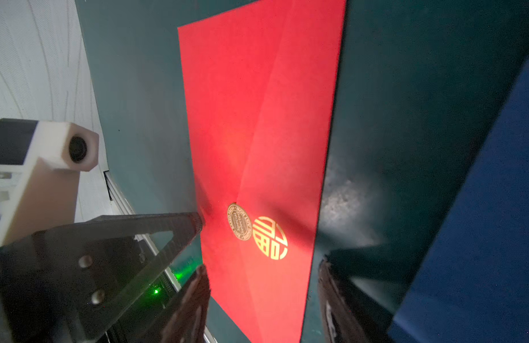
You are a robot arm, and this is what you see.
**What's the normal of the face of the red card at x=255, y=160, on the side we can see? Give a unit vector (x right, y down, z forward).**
x=-0.63, y=0.27, z=-0.73

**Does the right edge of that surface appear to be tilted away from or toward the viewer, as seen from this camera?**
Toward.

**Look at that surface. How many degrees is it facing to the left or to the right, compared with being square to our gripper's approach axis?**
Left by 41 deg.

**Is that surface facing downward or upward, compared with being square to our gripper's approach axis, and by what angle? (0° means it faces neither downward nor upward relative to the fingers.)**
Up by 6 deg.

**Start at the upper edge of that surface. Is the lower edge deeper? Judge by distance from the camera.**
Yes.

